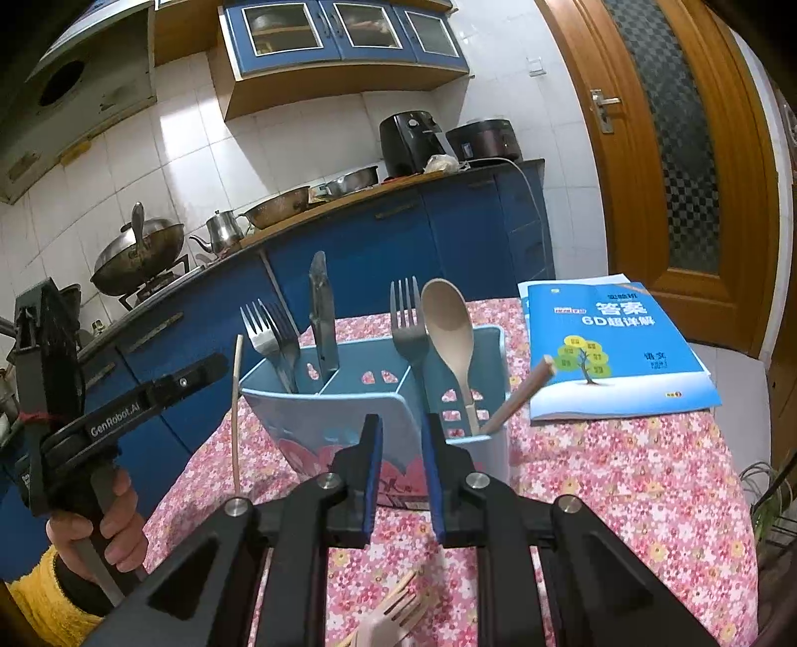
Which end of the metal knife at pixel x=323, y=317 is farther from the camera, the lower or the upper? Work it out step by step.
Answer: Ends: upper x=317, y=251; lower x=331, y=383
Axis, lower to upper (right, down, forward): (-0.03, -0.96, -0.29)
Result: The lower end
